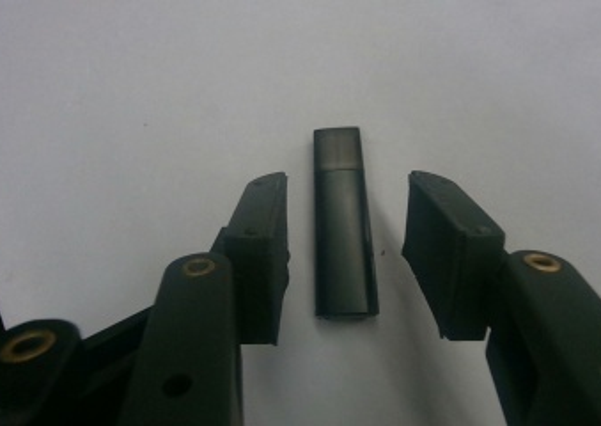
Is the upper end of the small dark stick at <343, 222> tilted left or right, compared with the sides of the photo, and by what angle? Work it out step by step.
Ends: upper <338, 127>; lower <348, 317>
Result: Left by 3°
